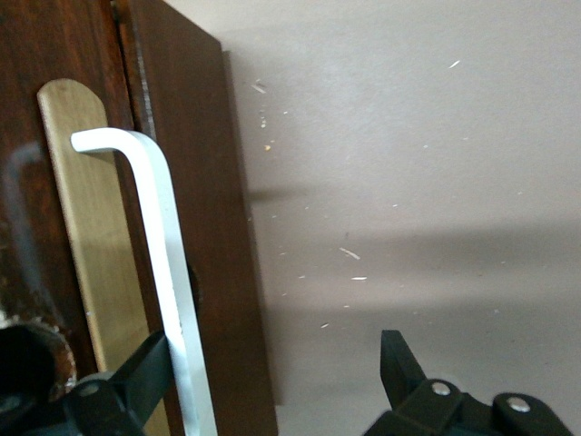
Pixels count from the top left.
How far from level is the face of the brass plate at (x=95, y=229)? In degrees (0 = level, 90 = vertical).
80 degrees
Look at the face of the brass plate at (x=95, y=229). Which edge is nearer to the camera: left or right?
the left edge
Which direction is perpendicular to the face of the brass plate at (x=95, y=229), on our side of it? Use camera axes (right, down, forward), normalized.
(0.89, -0.11, -0.45)
